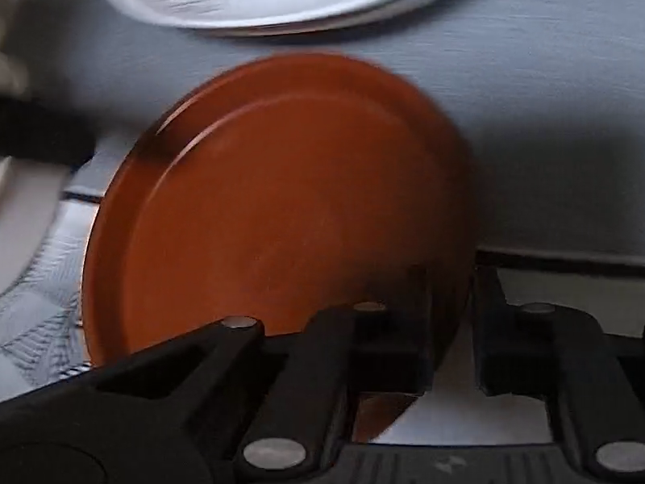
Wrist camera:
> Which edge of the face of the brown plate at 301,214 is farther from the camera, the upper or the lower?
The upper edge
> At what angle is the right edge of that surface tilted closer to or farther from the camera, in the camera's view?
33° closer to the camera
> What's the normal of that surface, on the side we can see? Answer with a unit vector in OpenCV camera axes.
x=-0.50, y=-0.24, z=-0.83
